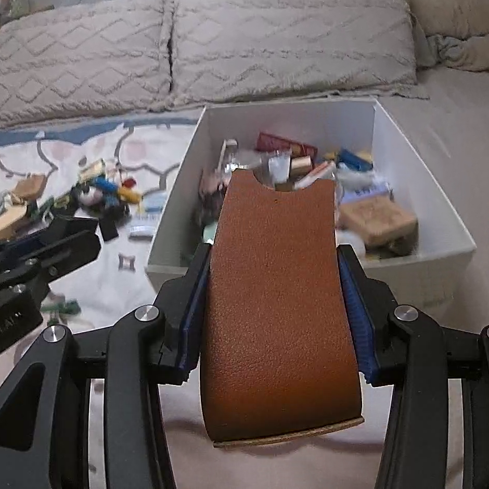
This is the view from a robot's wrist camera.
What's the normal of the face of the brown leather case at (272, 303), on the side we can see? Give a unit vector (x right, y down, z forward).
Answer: x=-0.06, y=-0.61, z=-0.79
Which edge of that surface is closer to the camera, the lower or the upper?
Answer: lower
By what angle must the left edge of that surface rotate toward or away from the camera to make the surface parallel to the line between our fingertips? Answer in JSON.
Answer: {"turn": "none", "degrees": 0}
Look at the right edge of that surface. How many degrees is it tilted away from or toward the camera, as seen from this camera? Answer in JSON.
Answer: {"direction": "none", "degrees": 0}
